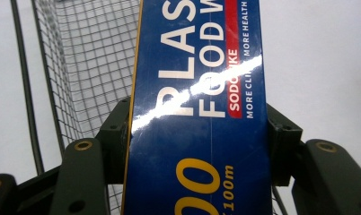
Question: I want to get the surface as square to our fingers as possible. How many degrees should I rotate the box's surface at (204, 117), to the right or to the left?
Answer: turn it right by 3 degrees

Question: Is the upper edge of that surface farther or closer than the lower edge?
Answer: farther

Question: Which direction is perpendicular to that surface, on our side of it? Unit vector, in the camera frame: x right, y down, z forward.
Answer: [0.00, -0.23, -0.97]

